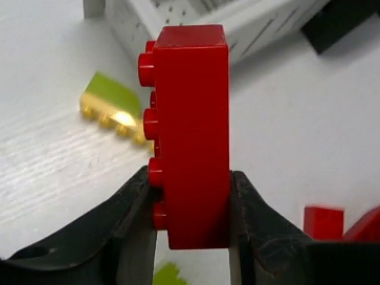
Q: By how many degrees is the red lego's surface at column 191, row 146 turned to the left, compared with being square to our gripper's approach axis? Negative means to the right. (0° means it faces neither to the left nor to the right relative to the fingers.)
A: -1
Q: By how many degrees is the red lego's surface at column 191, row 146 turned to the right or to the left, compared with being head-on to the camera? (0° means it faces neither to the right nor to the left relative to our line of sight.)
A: To the left by 2°.
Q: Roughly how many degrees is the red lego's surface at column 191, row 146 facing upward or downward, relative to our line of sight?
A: Downward by 23°.
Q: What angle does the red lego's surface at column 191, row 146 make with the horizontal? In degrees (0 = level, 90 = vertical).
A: 36°.
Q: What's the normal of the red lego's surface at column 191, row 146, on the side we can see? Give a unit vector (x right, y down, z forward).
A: x=-0.03, y=0.39, z=-0.92
